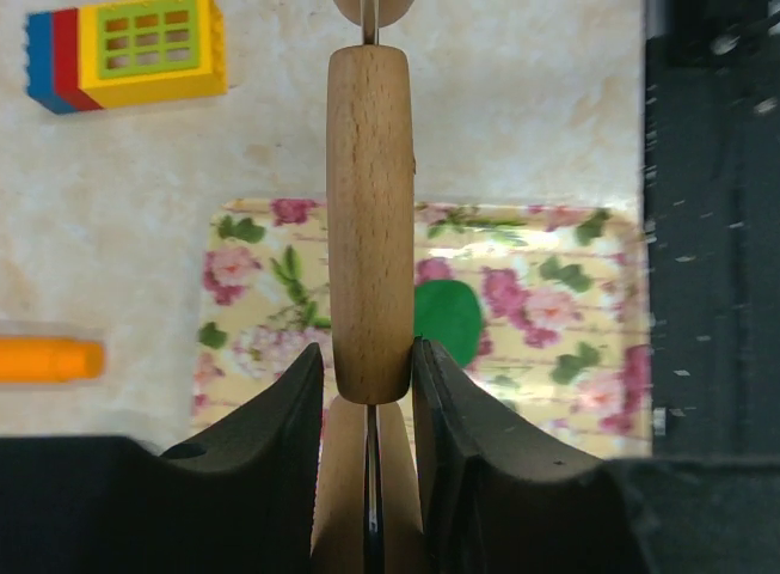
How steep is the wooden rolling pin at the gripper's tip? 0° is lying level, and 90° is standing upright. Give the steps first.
Ends: upper (365, 45); lower (372, 404)
Axis, lower to upper (right, down, forward): x=-0.02, y=-0.99, z=-0.14
Up: x=-0.03, y=-0.14, z=-0.99
Result: 16 degrees
